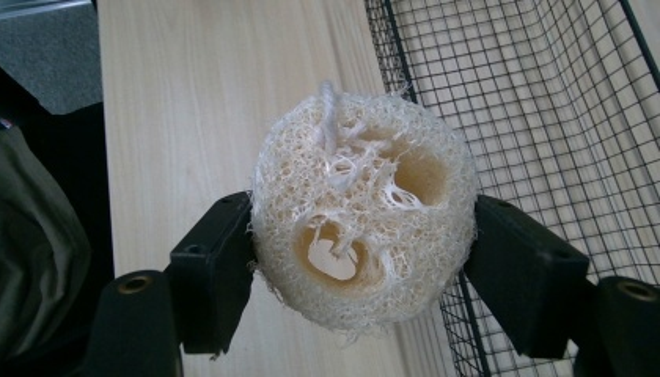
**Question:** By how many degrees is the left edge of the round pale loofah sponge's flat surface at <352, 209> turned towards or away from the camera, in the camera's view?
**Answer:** 6 deg towards

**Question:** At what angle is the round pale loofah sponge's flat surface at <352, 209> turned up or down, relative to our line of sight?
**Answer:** 4 deg down

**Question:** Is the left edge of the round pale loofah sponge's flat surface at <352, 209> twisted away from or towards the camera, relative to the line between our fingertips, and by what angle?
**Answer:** 1 deg towards

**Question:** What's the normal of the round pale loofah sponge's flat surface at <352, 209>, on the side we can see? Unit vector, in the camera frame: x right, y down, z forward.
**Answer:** x=0.04, y=0.01, z=-1.00

